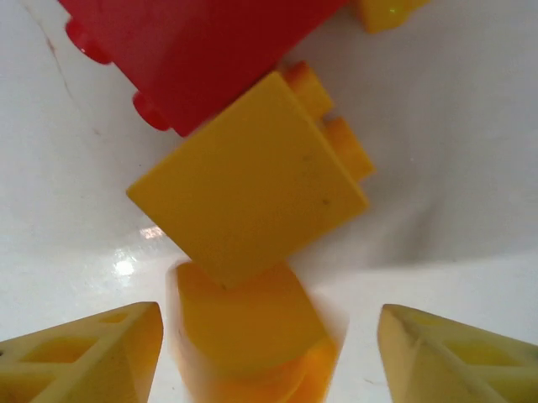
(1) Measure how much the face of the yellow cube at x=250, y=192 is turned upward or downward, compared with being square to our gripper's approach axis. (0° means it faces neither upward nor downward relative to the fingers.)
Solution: 1° down.
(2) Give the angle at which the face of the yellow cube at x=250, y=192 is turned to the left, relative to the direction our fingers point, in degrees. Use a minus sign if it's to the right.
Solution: 2
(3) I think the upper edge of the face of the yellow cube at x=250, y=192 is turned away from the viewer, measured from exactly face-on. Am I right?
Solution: No.
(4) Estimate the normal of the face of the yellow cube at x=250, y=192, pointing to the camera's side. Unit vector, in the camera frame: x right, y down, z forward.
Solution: x=-0.04, y=0.46, z=-0.89
